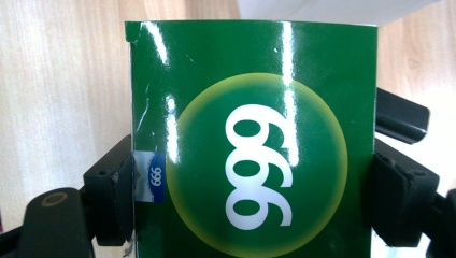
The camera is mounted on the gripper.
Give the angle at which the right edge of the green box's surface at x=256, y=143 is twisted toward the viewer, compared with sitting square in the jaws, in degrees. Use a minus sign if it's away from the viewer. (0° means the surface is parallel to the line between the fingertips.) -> 0
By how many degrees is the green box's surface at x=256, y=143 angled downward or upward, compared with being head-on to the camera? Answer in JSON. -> {"direction": "down", "degrees": 8}
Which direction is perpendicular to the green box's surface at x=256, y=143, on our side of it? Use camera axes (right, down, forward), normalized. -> x=0.01, y=0.08, z=-1.00
